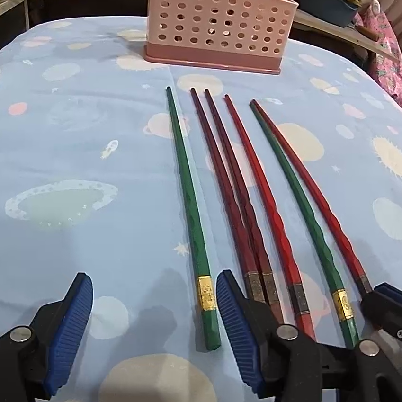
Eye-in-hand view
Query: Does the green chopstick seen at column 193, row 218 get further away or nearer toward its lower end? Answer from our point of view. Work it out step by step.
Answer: Ends: lower column 213, row 350; upper column 167, row 86
Axis, upper to lower (right, down, forward): [0.16, 0.77, -0.61]
Result: nearer
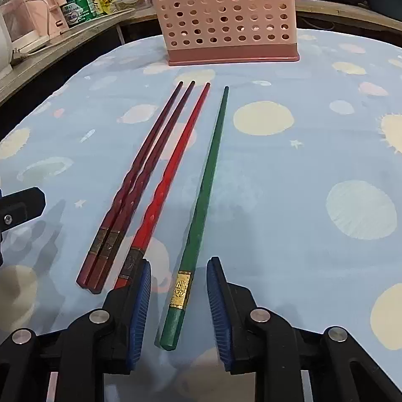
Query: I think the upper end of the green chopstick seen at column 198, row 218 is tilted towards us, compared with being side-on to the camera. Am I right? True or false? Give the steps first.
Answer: Ends: upper column 227, row 86; lower column 166, row 349
Axis, lower to upper (right, down, forward): [0.18, -0.76, 0.62]
Result: false
